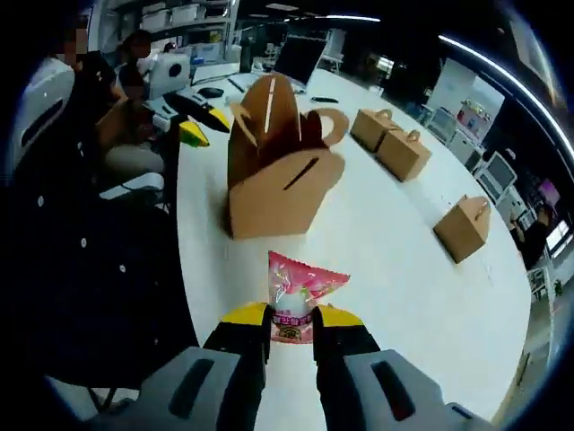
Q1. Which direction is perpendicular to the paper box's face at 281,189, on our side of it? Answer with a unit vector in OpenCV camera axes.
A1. (0.20, 0.79, -0.58)

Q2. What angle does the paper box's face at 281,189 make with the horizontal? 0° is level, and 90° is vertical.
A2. 90 deg

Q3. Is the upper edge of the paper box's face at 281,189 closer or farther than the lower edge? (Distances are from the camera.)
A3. closer

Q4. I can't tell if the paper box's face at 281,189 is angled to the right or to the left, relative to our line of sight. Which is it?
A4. right

